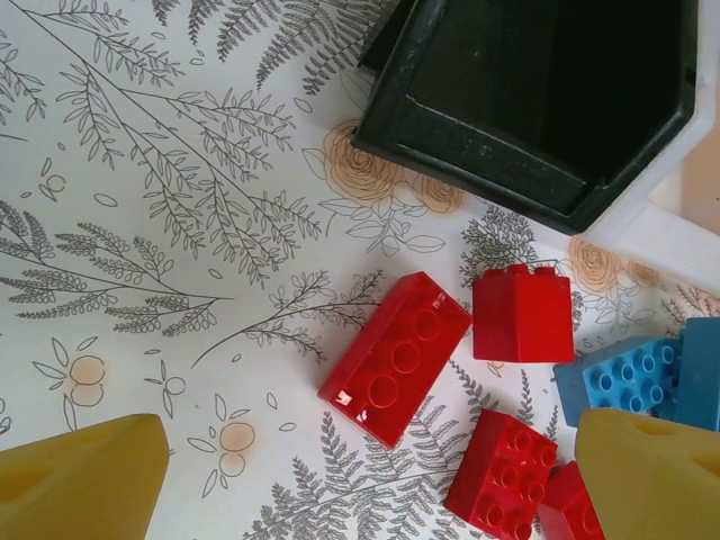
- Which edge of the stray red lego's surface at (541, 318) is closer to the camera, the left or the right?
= Left
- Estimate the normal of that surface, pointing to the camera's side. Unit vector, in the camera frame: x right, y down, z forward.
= [0.33, -0.14, -0.93]
